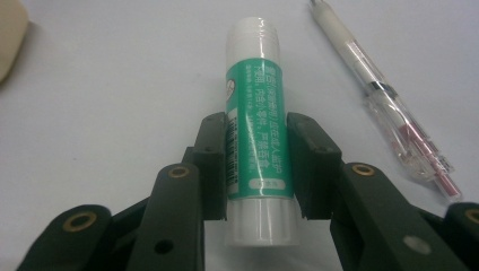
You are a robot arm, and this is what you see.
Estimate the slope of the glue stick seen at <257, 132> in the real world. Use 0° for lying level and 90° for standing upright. 7 degrees
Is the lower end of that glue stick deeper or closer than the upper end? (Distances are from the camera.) closer
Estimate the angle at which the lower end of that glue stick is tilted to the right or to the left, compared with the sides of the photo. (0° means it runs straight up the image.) 1 degree right
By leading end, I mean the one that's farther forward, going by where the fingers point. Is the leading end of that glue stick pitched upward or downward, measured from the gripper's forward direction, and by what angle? 53 degrees up
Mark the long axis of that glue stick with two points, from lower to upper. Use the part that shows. <258, 245> and <255, 17>
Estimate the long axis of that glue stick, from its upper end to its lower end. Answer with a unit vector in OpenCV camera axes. x=-0.01, y=0.94, z=-0.35
